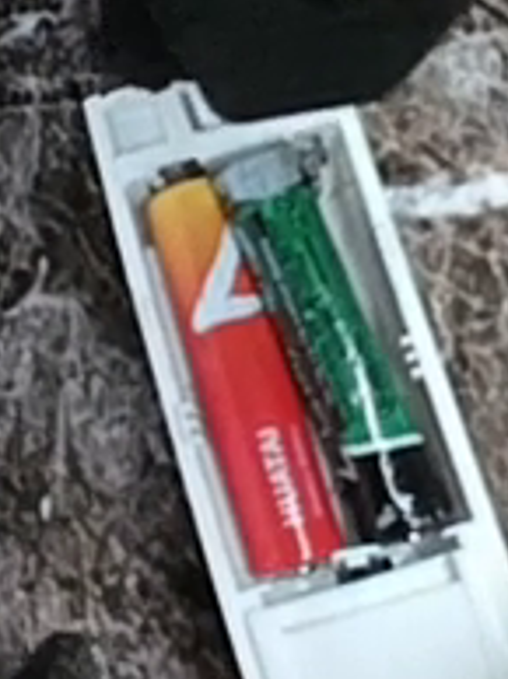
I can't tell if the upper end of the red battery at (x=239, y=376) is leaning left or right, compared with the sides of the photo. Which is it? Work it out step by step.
Ends: upper (x=175, y=182); lower (x=308, y=568)
Result: left
